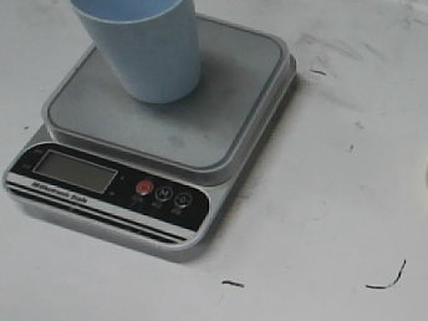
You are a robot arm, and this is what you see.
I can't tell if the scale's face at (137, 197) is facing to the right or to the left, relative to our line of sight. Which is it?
Left.
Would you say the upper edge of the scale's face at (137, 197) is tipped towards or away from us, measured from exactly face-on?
Away.
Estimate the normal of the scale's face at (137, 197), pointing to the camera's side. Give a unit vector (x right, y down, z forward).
[-0.20, -0.53, -0.83]
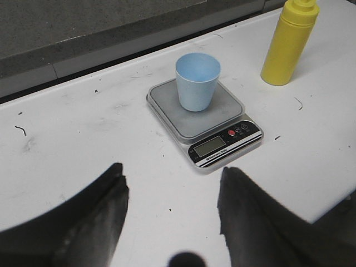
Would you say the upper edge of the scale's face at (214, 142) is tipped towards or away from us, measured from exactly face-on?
Away.
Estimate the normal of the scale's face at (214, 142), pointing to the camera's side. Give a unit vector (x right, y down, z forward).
[0.09, -0.54, -0.84]
